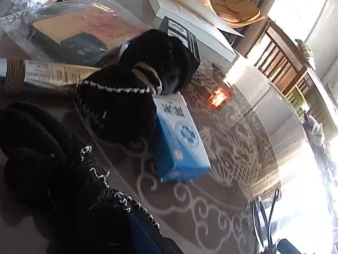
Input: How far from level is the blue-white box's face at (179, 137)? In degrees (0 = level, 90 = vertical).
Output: 3°.
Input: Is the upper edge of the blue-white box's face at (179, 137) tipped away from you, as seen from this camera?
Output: Yep.
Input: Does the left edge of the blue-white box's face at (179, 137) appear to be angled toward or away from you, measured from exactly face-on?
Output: Toward.
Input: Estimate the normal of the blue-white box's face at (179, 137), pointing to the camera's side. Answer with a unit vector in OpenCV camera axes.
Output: [0.55, -0.60, -0.59]
